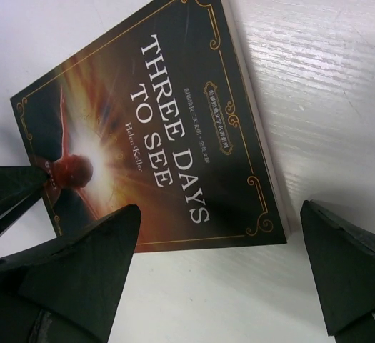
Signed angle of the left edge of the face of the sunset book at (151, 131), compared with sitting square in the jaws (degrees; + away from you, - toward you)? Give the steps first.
Normal (right, down, forward): x=-0.57, y=0.23, z=-0.79
Line between the fingertips: x=0.99, y=-0.01, z=-0.16
Result: 27
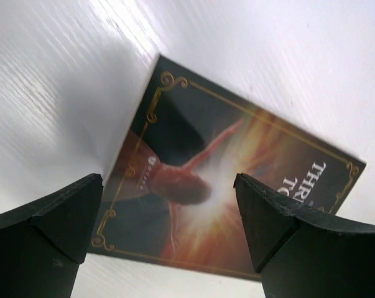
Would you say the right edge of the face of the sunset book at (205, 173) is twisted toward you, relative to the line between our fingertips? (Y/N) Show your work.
Normal (right, down, forward): x=0.28, y=0.31, z=-0.91
Line between the fingertips: x=1.00, y=-0.01, z=0.04
Result: N
